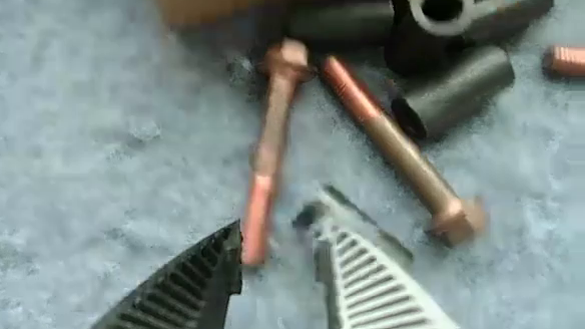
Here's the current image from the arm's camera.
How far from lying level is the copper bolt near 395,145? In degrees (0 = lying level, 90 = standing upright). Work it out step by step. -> Ends: upper 324,61; lower 473,236
Axis, lower to upper (right, down, forward): x=-0.58, y=-0.77, z=0.26
Up: x=0.01, y=-0.15, z=-0.99
Result: 8 deg
